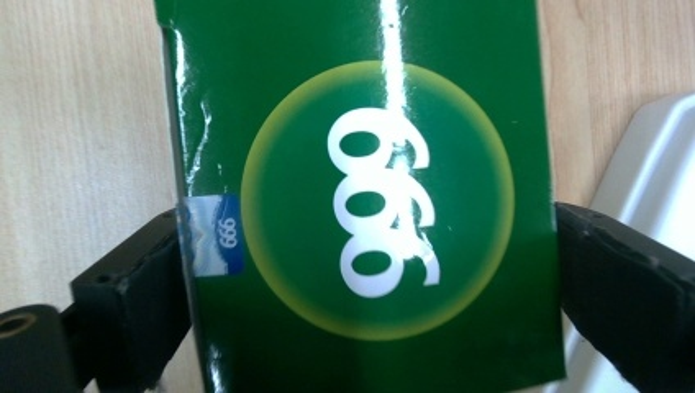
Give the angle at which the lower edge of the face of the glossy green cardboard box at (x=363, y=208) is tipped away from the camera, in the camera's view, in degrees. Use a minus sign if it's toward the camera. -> 4
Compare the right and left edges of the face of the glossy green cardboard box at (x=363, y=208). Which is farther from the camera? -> Right.
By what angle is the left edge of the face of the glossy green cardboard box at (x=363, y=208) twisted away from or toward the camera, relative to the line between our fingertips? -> 5° toward.
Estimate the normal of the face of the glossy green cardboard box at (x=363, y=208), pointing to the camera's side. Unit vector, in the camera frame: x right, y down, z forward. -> (0.10, 0.03, -0.99)
